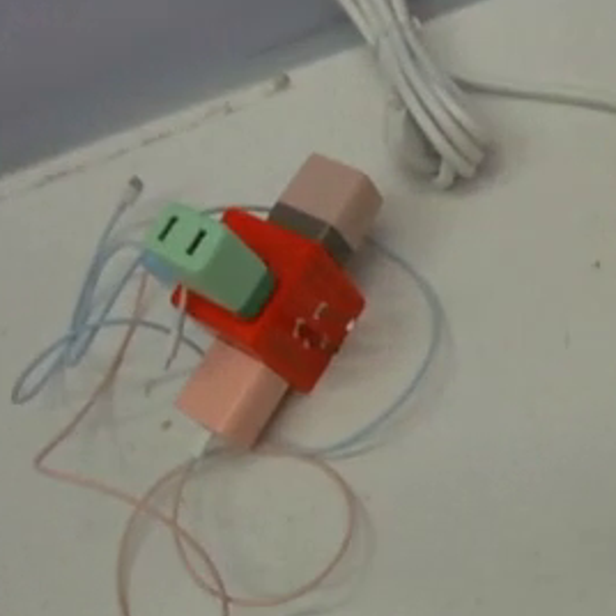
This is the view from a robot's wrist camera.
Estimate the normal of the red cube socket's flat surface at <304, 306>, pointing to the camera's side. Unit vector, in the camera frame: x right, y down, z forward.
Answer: (0.68, 0.36, -0.64)
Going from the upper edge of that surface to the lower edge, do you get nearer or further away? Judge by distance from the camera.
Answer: Further away
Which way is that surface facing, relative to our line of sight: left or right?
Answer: Right
